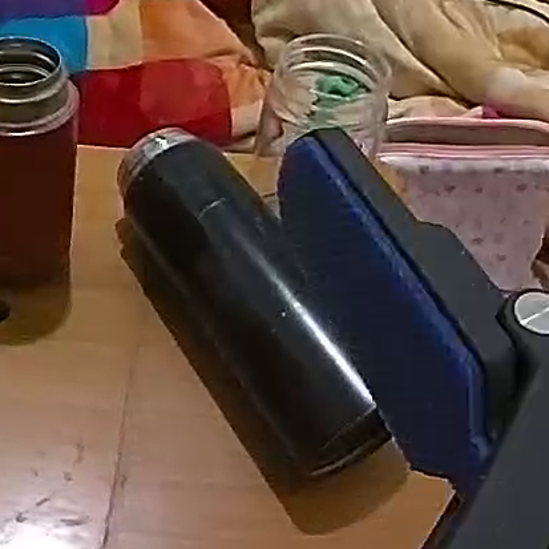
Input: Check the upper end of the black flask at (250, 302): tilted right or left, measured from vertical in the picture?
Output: left
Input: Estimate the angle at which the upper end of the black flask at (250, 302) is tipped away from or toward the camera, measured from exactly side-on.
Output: 31 degrees away
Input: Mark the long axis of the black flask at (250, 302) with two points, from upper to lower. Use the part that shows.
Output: (147, 135) and (347, 466)
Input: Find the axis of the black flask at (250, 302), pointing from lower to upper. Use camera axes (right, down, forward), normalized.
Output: [-0.48, -0.72, 0.50]
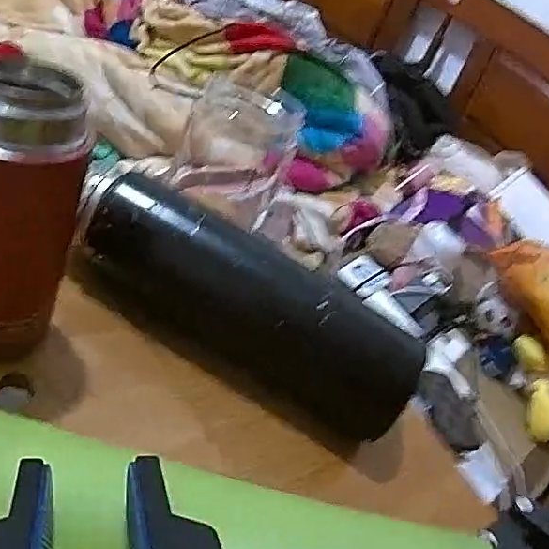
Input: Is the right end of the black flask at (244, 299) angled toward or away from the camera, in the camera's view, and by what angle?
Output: 6 degrees toward
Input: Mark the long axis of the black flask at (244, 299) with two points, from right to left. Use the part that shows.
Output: (409, 403) and (73, 202)
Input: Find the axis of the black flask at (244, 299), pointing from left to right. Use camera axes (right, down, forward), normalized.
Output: [0.86, 0.50, -0.06]
